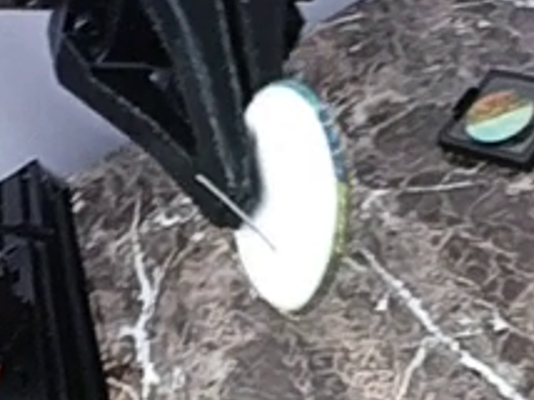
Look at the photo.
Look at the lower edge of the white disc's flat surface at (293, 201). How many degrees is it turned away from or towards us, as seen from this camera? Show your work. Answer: Normal (right, down, forward): x=-0.86, y=0.04, z=-0.51
Result: away by 5 deg
